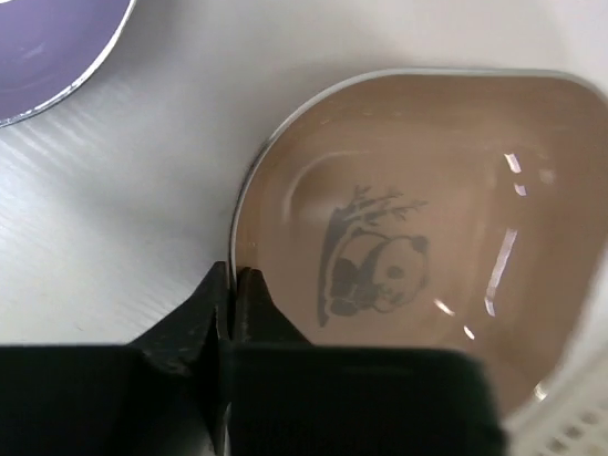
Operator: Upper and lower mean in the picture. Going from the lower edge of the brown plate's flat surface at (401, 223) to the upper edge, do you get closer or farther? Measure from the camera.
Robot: closer
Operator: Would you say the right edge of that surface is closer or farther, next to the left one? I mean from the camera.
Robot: farther
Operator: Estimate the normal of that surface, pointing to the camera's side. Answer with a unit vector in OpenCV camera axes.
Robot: x=0.28, y=0.32, z=-0.91
